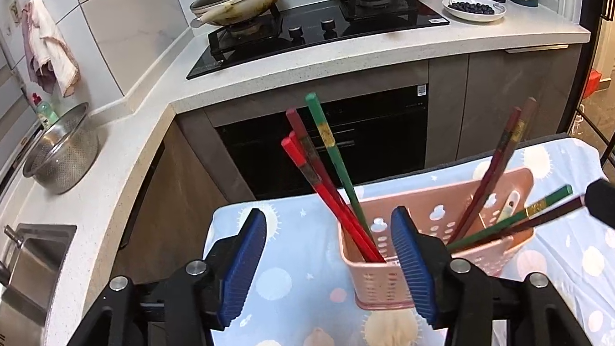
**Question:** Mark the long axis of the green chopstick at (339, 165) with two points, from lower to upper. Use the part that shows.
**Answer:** (369, 237) and (308, 93)

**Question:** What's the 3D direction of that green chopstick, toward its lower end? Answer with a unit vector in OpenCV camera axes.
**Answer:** x=0.37, y=0.72, z=0.58

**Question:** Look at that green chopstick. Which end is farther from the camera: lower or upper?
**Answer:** lower

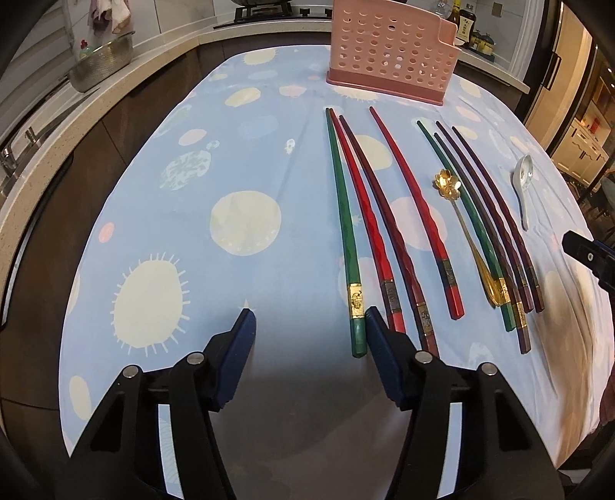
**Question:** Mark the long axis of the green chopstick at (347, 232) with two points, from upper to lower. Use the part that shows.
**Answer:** (326, 108) and (359, 357)

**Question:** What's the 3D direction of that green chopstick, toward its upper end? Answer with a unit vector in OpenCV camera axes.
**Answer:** x=-0.02, y=-0.88, z=0.48

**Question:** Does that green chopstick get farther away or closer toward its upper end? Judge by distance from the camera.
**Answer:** farther away

